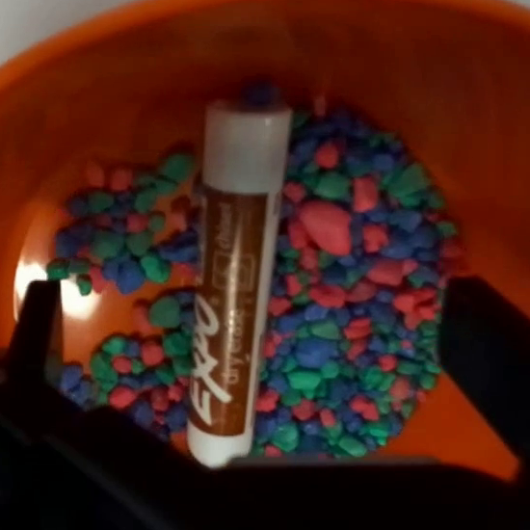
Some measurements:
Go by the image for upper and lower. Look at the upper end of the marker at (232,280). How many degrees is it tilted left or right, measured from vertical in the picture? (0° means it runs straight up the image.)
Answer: Right by 3 deg.
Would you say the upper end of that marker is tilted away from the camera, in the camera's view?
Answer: No.
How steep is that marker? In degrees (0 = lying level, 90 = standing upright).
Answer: 2 deg.
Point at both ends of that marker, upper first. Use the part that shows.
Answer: (242,101) and (221,466)
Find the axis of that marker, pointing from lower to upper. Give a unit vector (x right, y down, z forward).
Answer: (0.07, -0.87, -0.48)
